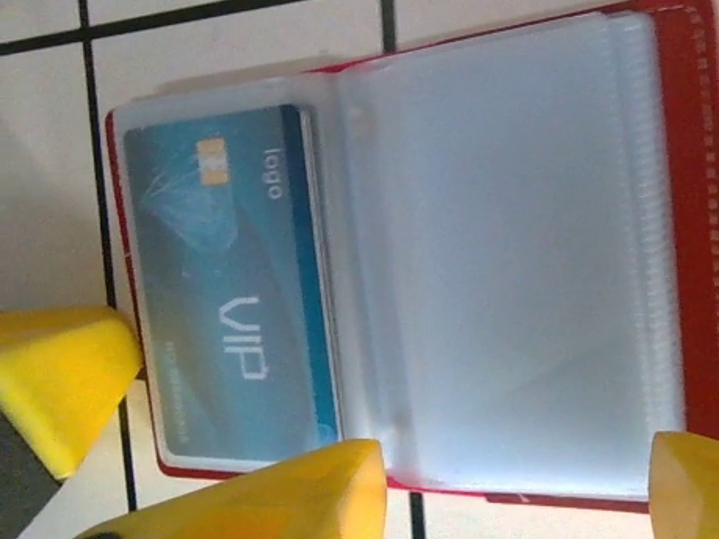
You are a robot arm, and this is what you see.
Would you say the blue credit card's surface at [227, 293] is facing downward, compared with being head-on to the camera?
yes
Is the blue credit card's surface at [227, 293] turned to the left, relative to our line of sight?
yes
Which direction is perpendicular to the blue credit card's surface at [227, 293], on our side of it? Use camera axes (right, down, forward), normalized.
[-0.51, 0.15, -0.85]
